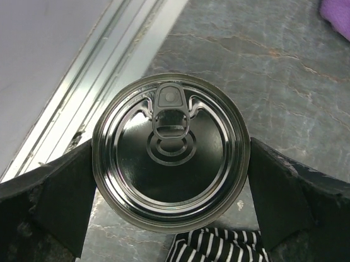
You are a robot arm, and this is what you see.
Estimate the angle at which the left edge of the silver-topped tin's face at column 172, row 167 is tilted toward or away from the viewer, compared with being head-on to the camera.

Toward by 2°.

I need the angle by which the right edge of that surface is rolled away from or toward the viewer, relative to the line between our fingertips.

Away by 3°.

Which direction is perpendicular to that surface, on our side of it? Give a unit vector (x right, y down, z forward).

x=0.04, y=-0.02, z=-1.00

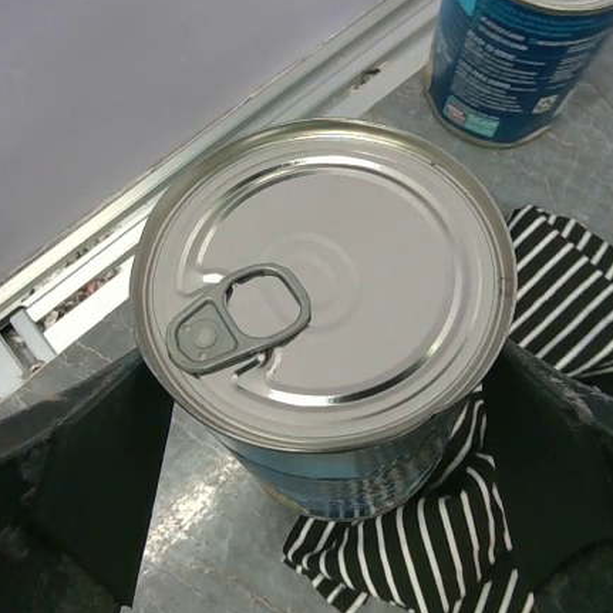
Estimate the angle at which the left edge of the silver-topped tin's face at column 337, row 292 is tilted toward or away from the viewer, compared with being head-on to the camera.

Away by 3°.

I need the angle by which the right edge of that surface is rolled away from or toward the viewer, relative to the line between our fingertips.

Toward by 3°.

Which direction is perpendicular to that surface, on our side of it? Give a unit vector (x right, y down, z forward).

x=-0.10, y=-0.35, z=-0.93

